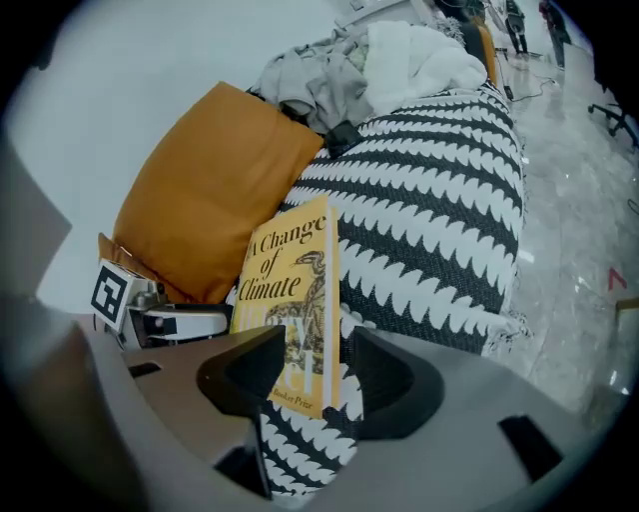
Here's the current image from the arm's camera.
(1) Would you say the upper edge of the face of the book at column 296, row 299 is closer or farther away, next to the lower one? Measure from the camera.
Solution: farther away
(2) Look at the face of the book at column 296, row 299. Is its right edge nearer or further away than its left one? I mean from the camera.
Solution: nearer
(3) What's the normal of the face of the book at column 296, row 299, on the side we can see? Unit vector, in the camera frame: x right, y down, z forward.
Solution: (-0.53, -0.40, -0.75)
